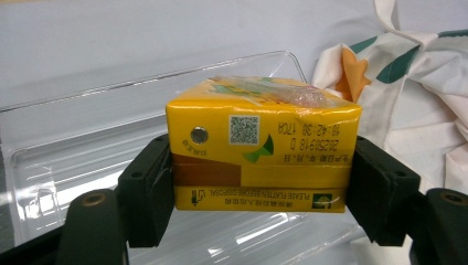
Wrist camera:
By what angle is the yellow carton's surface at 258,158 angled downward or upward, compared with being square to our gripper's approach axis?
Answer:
downward by 1 degree
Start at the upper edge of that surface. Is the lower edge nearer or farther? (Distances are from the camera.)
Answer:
farther
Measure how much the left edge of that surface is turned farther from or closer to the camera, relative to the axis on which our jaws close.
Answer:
farther from the camera by 2 degrees
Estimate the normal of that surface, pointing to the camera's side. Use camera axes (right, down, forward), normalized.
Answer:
(-0.03, 0.32, -0.95)
